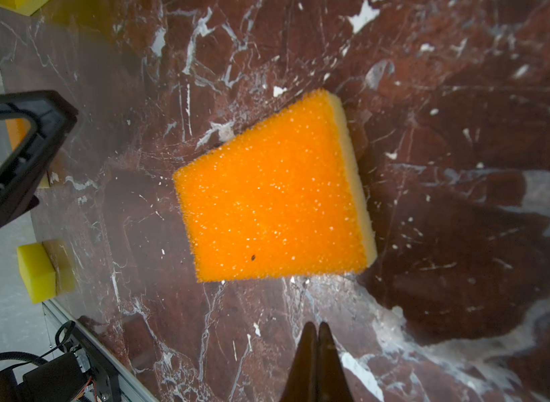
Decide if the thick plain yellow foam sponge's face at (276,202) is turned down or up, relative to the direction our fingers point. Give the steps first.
Normal (right, down, forward): [-0.63, 0.13, -0.76]
Fingers: [0.14, -0.44, 0.89]
Result: up
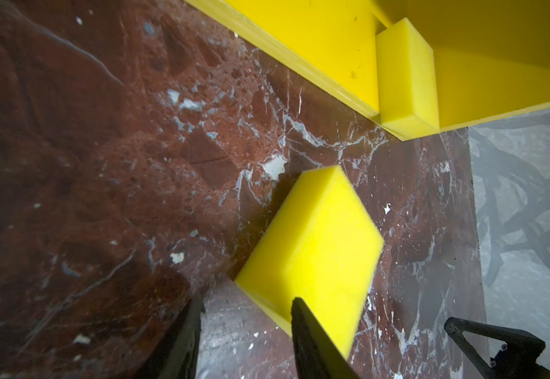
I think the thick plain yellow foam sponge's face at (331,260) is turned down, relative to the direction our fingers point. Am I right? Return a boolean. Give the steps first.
Normal (right, down, forward): [0.64, -0.11, -0.76]
Fingers: [-0.13, -0.45, 0.88]
Result: false
